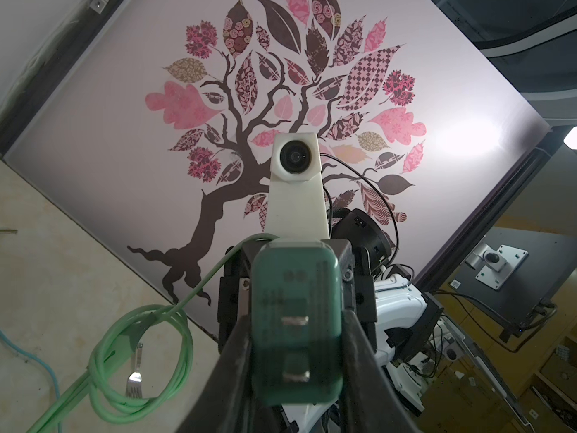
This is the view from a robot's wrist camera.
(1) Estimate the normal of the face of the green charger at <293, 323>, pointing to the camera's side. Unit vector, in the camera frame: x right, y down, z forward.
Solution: (0.02, -0.08, -1.00)
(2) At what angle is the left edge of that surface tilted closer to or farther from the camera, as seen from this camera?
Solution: 2° closer
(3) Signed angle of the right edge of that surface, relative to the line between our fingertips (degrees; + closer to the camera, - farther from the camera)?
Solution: -1
